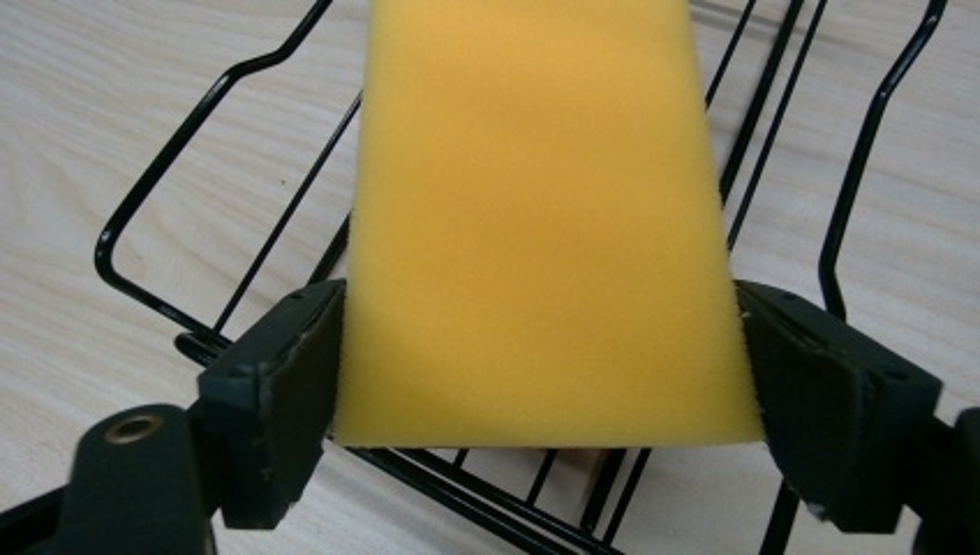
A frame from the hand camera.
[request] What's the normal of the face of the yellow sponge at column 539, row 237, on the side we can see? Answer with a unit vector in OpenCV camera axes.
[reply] [0.00, -0.19, -0.98]
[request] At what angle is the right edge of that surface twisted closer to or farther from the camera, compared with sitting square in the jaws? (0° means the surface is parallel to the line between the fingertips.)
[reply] 1° closer
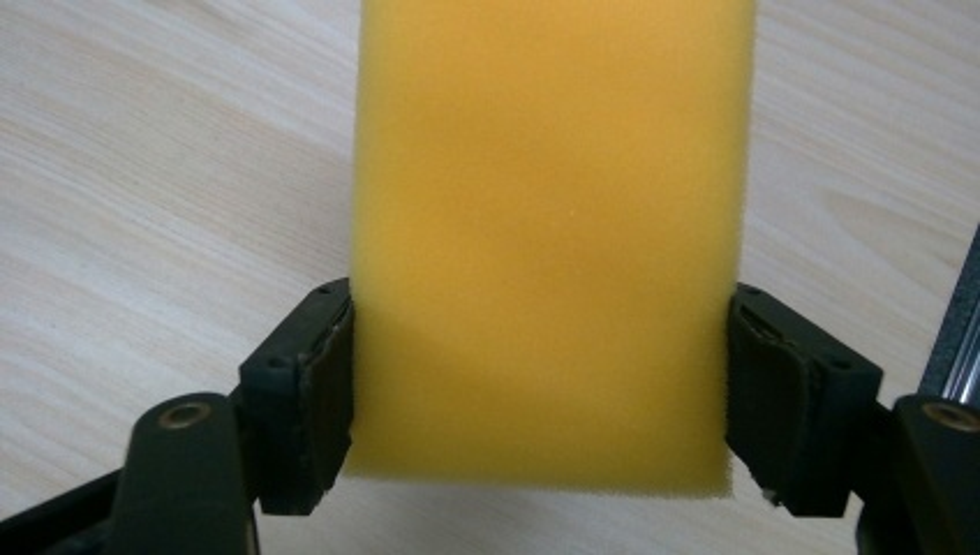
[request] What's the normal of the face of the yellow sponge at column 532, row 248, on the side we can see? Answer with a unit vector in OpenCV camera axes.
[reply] [-0.05, 0.05, -1.00]
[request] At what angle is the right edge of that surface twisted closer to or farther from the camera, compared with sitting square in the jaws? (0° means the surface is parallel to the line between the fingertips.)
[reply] 3° closer
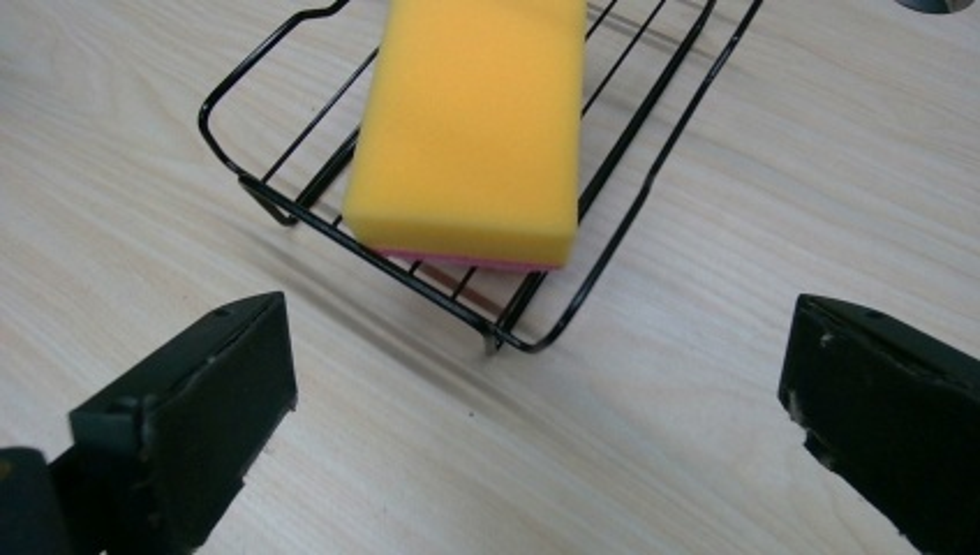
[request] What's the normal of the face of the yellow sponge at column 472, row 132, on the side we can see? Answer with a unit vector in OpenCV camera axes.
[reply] [-0.02, -0.31, -0.95]
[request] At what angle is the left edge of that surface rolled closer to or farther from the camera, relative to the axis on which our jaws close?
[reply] 2° farther
